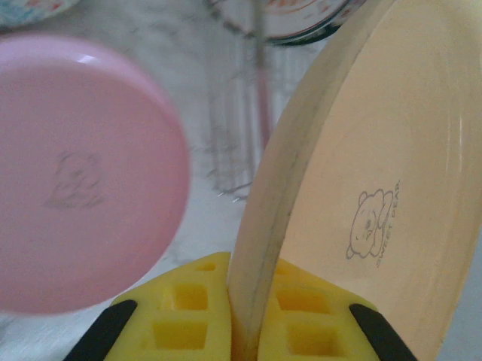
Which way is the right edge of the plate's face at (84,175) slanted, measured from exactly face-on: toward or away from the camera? away from the camera
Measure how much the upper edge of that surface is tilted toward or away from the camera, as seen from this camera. 3° toward the camera
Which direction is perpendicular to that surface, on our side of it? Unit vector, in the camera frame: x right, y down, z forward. x=0.79, y=0.05, z=-0.61
